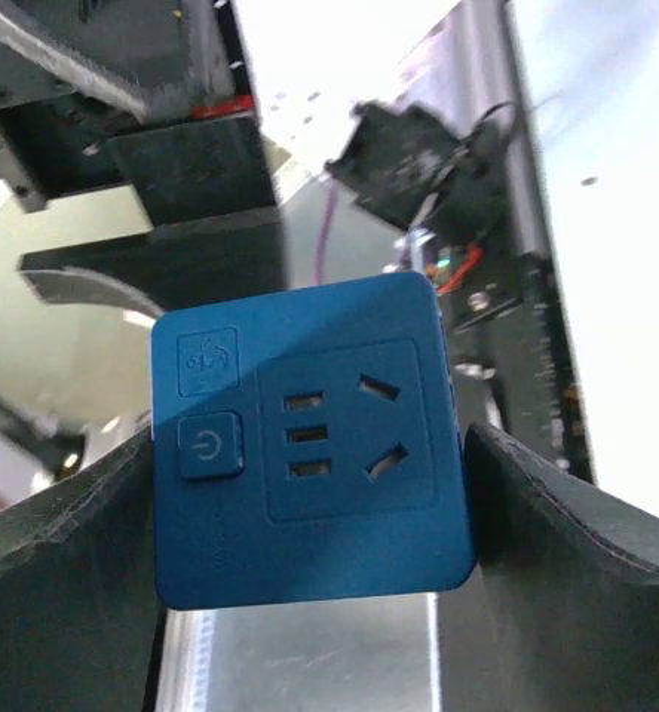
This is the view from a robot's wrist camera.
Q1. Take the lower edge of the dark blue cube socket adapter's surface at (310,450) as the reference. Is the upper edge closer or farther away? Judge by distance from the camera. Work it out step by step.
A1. Normal (right, down, forward): [-0.12, -0.34, -0.93]
Result: farther away

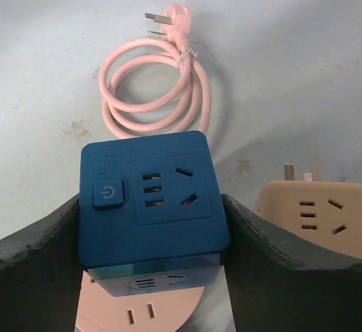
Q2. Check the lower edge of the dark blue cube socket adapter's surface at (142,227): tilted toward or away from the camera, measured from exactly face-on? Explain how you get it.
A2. Normal (right, down, forward): [-0.01, -0.48, -0.88]
Result: toward the camera

